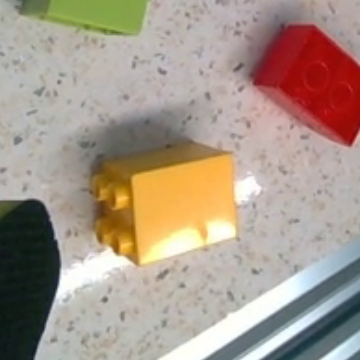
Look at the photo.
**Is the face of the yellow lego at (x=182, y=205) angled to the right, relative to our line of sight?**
Yep.

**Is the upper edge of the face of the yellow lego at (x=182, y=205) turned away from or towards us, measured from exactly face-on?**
Towards.

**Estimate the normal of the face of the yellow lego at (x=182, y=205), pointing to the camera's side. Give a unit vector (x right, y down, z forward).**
x=0.41, y=0.17, z=-0.90

